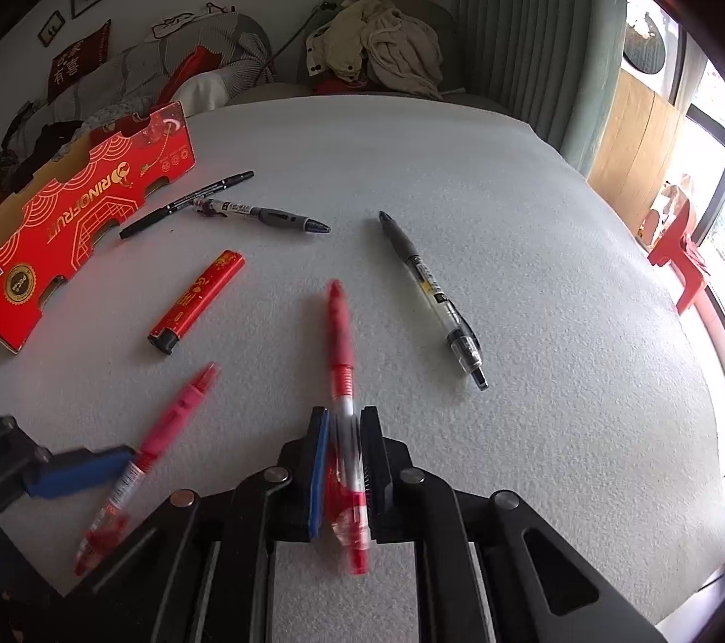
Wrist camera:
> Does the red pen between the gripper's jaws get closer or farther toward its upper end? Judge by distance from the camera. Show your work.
Ends: upper <336, 280>; lower <351, 574>
Axis, lower to upper (right, down, forward): [-0.08, -0.77, 0.63]
Result: Farther
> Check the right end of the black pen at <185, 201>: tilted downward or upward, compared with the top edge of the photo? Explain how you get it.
Ends: right <253, 172>; left <120, 237>
Result: Upward
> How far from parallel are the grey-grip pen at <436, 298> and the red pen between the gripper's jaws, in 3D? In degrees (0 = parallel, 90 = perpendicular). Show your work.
Ends: upper <380, 212>; lower <486, 388>
Axis, lower to upper (right, down, forward): [-0.32, -0.77, 0.55]
Other ends: upper <336, 280>; lower <351, 574>
Other axis, lower to upper: [-0.08, -0.77, 0.63]
Result: 14 degrees
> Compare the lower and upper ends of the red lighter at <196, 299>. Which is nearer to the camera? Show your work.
Ends: lower <156, 348>; upper <239, 252>
Axis, upper to lower (right, down, forward): [-0.39, 0.72, -0.57]
Result: The lower end
